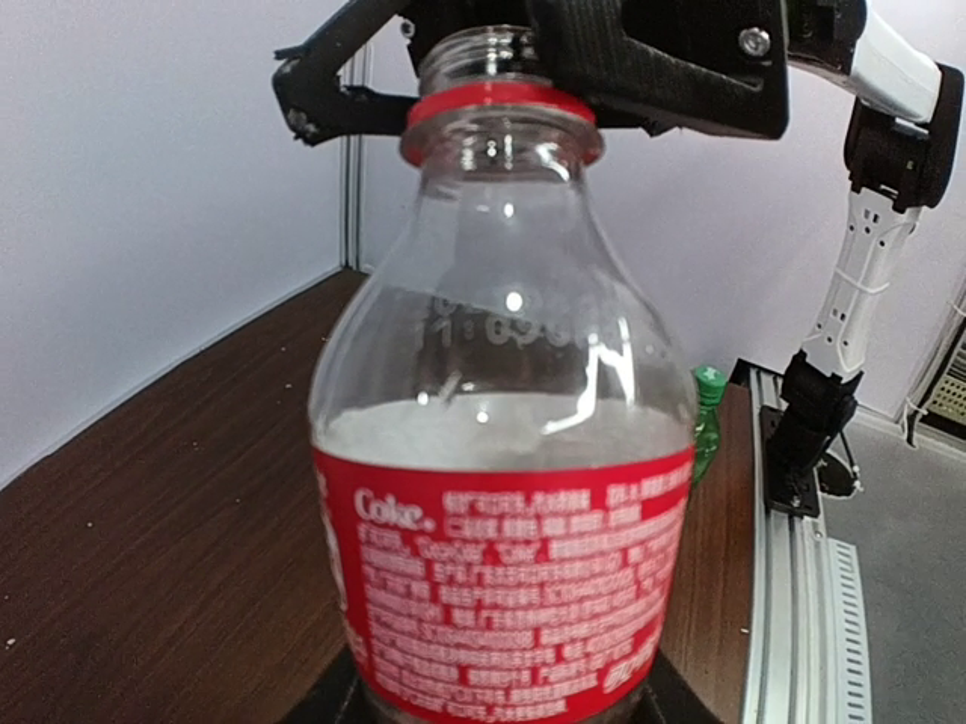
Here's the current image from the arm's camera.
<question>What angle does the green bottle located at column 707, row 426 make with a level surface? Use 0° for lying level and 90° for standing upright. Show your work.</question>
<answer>Ends: lower column 700, row 485; upper column 713, row 367
Axis, upper to lower (right, down, forward): x=0.11, y=0.92, z=0.37
Up: x=0.10, y=-0.84, z=-0.53
Result: 74 degrees</answer>
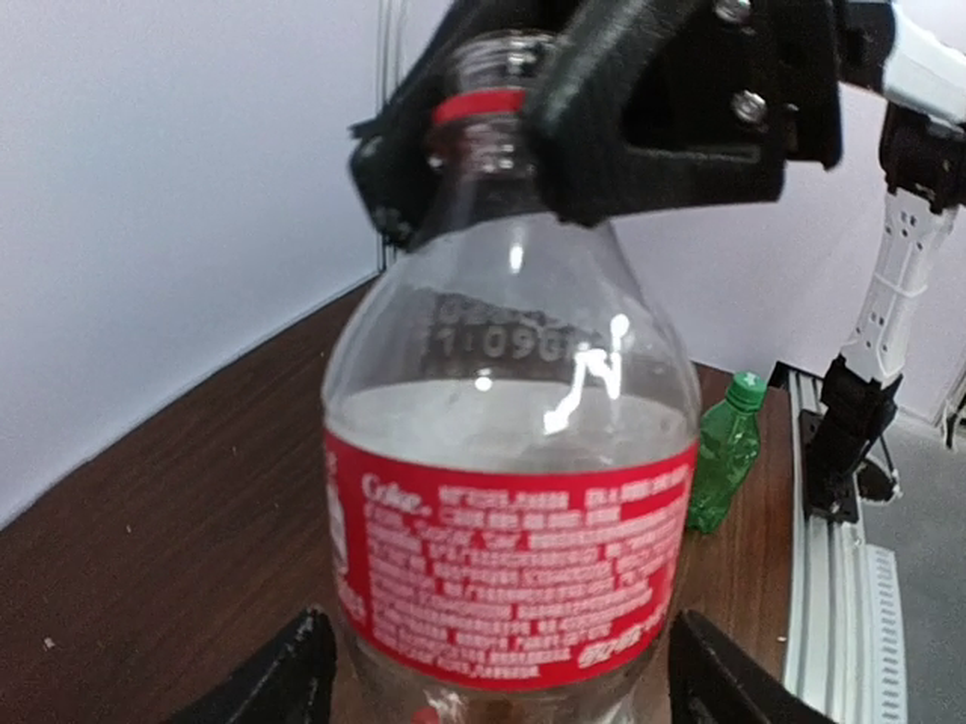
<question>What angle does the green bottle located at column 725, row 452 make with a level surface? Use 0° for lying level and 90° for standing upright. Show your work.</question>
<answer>Ends: lower column 698, row 531; upper column 748, row 371
Axis, upper to lower (right, down, forward): x=-0.02, y=0.91, z=0.42
Up: x=0.05, y=-0.84, z=-0.54
Result: 82 degrees</answer>
